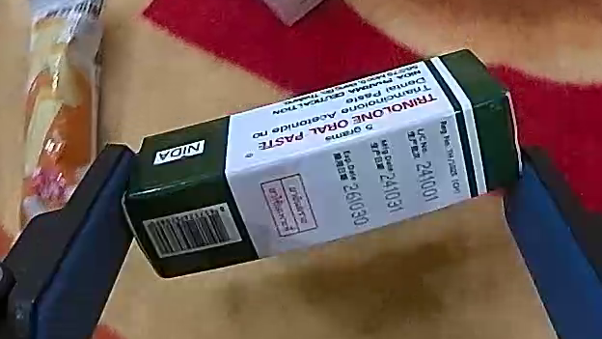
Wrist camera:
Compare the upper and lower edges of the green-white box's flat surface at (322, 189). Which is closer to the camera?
Upper
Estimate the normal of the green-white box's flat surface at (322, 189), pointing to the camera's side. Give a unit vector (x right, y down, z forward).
x=0.04, y=0.50, z=-0.87
